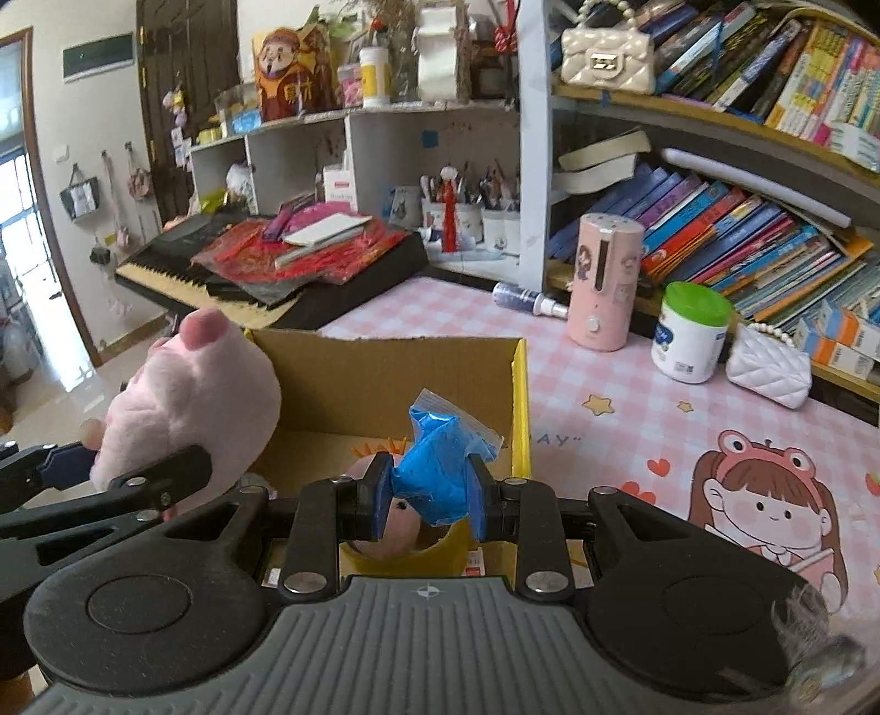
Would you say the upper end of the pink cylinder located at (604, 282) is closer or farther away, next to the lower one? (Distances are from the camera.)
Closer.
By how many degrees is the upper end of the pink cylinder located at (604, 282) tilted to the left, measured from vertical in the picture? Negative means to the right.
-7
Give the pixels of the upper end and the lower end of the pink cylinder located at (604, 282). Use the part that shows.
(611, 214) and (594, 349)
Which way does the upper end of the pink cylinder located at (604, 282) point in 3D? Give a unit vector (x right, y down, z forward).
(-0.05, -0.84, -0.54)
